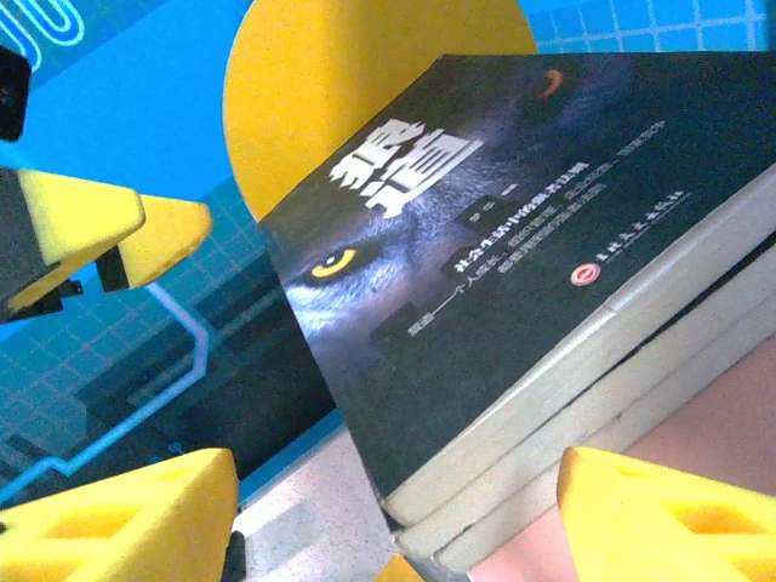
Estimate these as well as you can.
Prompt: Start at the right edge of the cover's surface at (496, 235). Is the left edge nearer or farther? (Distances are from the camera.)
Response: farther

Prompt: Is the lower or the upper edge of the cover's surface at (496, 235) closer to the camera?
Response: lower

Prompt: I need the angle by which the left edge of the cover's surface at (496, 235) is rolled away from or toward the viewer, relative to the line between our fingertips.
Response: 31 degrees away

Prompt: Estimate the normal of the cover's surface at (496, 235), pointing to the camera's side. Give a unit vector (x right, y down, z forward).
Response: x=-0.54, y=-0.66, z=-0.53

